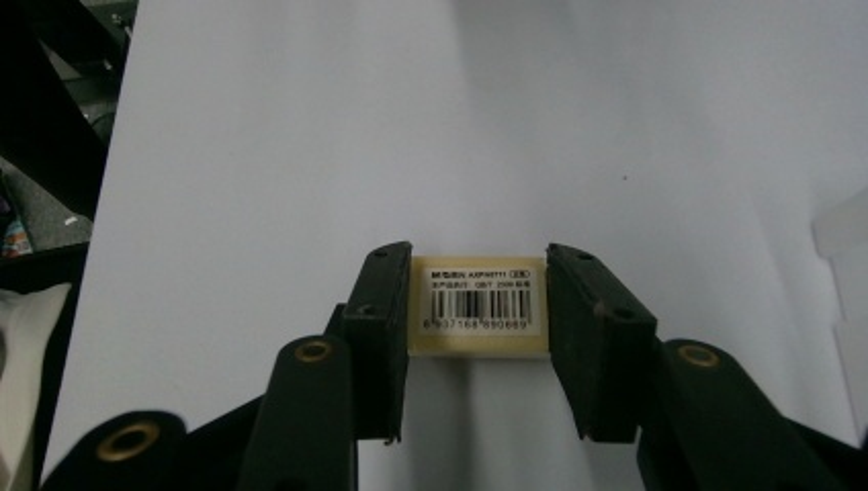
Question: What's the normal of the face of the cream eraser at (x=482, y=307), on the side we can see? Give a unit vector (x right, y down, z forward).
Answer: (-0.08, -0.32, -0.94)

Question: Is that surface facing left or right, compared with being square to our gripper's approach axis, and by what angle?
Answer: 6 degrees left

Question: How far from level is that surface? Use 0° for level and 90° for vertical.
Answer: 3 degrees

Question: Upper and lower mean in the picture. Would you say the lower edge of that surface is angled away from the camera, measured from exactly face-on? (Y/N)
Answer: N

